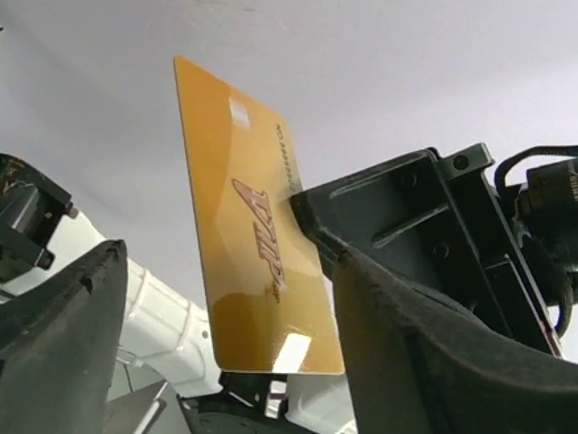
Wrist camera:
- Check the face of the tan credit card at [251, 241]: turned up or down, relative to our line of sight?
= Up.
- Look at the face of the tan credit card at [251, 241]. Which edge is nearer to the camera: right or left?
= Left.
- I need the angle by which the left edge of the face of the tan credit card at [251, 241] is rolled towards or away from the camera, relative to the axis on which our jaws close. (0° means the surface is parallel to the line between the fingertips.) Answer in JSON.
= {"direction": "towards", "degrees": 48}
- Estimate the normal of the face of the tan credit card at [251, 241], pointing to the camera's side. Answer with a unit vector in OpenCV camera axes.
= (0.79, -0.35, -0.49)
